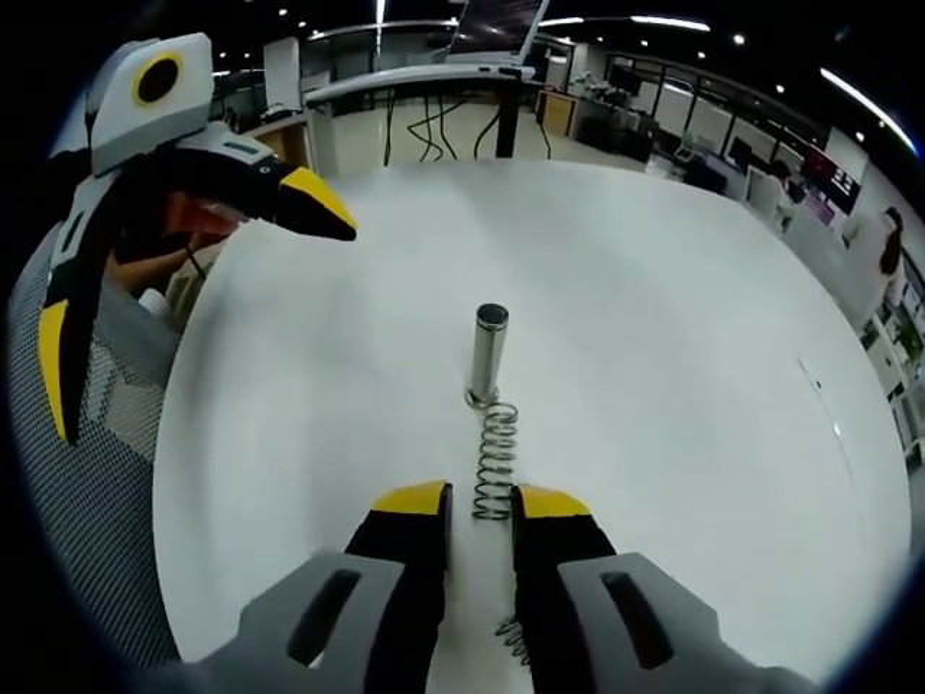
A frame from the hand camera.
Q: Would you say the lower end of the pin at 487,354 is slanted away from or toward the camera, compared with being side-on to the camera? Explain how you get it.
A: Ends: lower 478,405; upper 495,304
Axis, upper to lower (right, down, forward): x=-0.04, y=0.64, z=0.77
Result: away
